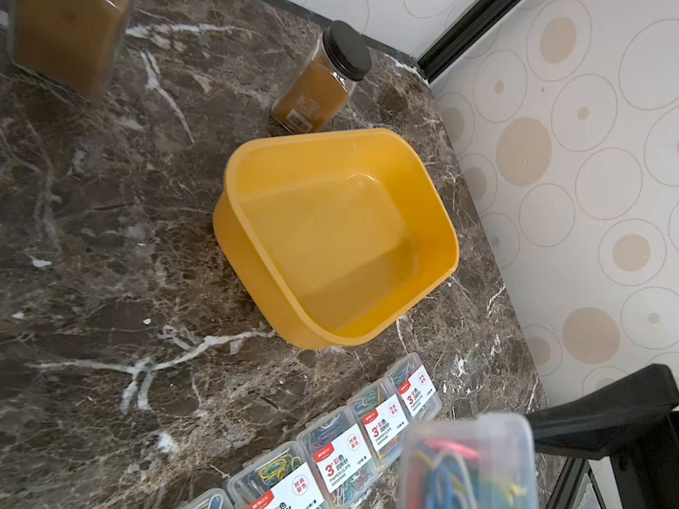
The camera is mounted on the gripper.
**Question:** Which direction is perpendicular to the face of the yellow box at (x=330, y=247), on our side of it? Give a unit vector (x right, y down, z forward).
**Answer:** [0.56, -0.37, -0.74]

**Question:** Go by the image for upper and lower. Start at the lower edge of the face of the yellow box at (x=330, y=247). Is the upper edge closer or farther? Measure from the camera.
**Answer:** farther

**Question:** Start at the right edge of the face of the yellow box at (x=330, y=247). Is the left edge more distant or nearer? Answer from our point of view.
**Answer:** nearer

